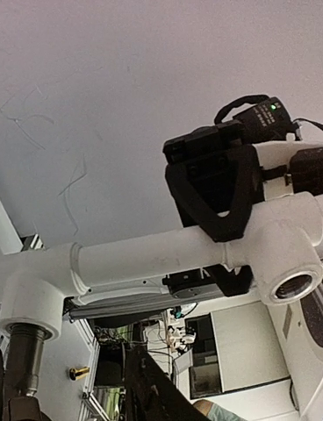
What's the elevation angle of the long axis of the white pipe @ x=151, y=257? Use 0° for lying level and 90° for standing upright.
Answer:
88°
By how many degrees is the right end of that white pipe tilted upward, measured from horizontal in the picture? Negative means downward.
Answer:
11
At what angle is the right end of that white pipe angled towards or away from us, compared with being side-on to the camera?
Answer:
6° towards
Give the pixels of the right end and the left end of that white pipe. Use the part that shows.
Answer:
x=223, y=241 and x=79, y=270
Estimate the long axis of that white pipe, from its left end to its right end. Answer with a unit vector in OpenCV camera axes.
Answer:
(0.97, -0.22, -0.03)
